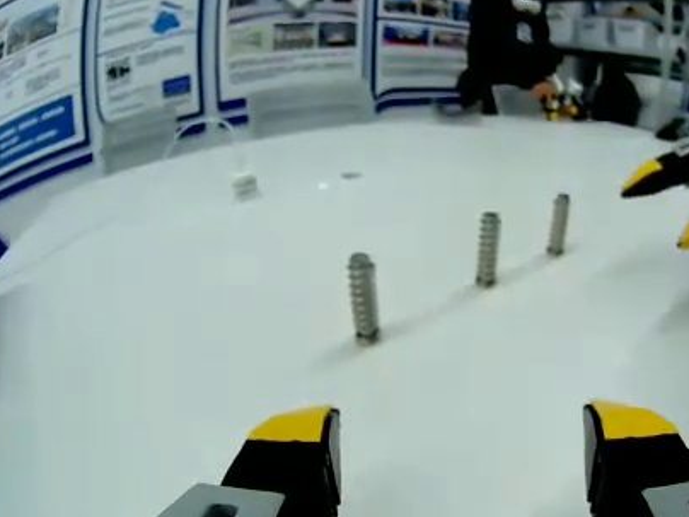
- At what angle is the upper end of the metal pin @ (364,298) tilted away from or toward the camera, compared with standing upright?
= 0 degrees
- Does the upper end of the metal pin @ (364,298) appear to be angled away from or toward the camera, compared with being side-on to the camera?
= toward
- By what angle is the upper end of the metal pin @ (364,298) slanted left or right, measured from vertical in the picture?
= 5 degrees left
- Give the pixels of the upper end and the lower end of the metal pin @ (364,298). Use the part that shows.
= (360,253) and (368,343)
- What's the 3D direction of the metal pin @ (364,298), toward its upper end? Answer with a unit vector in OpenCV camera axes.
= [-0.08, -0.88, -0.47]
